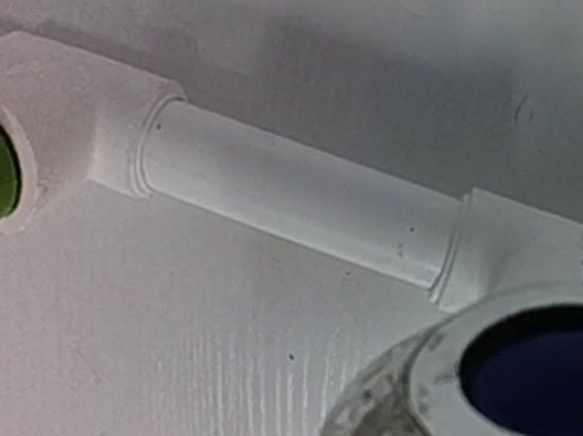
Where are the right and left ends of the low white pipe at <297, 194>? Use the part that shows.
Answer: <447, 249> and <148, 135>
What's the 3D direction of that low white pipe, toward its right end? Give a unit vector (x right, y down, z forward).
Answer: x=0.92, y=0.34, z=-0.20
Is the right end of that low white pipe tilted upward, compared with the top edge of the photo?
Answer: no
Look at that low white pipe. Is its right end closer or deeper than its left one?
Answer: closer
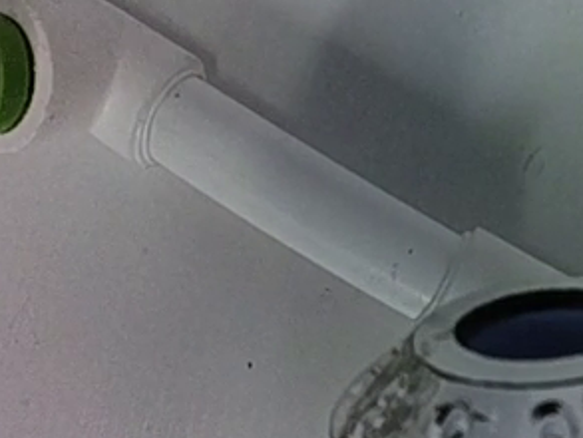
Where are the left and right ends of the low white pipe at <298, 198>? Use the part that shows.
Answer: <161, 102> and <438, 287>
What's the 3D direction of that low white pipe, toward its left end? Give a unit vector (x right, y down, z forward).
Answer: x=-0.83, y=-0.53, z=0.19
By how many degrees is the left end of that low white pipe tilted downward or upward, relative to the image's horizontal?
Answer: up by 34°
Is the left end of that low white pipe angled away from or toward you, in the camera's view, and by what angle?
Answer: away by 12°
